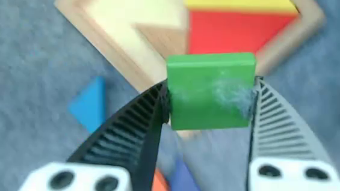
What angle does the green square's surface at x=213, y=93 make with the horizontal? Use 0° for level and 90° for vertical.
13 degrees.
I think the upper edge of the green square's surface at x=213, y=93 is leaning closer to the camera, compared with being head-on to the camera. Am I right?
Yes.
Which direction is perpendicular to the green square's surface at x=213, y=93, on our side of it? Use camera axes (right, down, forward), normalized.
x=-0.09, y=0.54, z=-0.84
